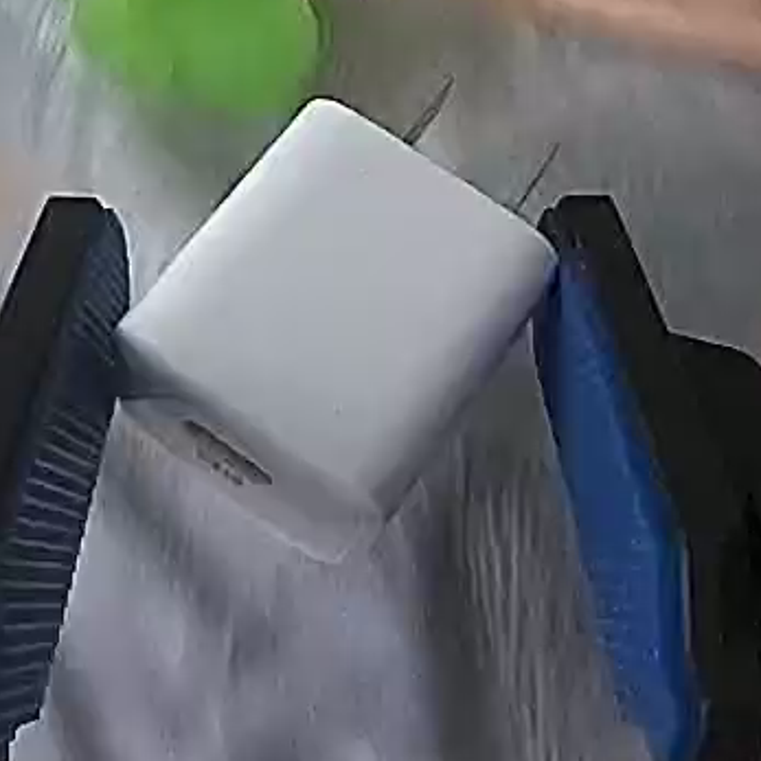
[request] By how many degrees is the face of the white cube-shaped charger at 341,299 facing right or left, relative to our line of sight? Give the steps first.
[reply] Normal (right, down, forward): [0.17, -0.24, -0.96]
Result: 9 deg right
